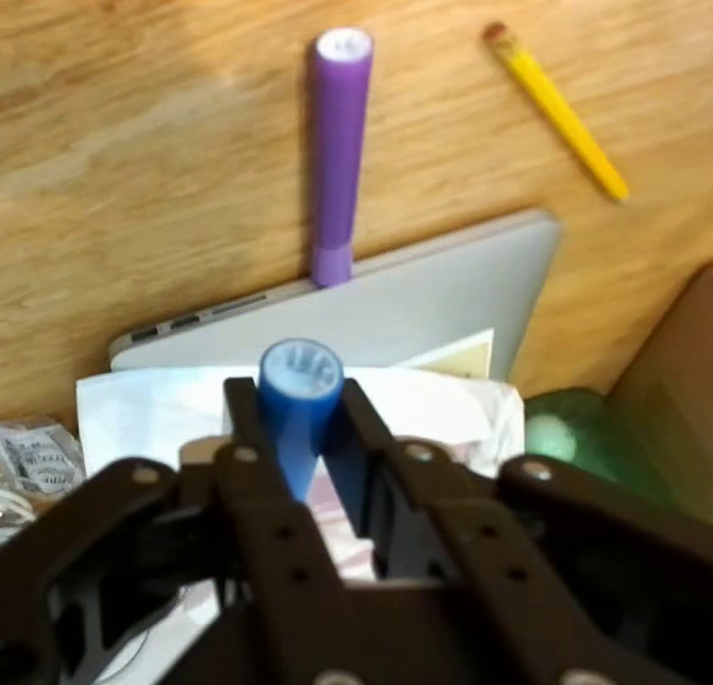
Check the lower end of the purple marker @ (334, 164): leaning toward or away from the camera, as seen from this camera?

away

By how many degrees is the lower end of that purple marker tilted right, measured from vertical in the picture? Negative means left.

-3

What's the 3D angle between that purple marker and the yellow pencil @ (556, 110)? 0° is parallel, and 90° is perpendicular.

38 degrees

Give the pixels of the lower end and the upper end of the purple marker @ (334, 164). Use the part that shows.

(328, 288) and (341, 27)

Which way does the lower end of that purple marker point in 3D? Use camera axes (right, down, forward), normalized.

(-0.06, 0.53, 0.85)

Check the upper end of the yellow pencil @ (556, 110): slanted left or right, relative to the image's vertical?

left

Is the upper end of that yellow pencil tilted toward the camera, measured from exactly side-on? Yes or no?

yes

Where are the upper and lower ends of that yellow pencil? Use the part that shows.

(488, 24) and (625, 198)

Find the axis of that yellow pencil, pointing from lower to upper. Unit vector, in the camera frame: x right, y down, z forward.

(-0.54, -0.28, -0.79)

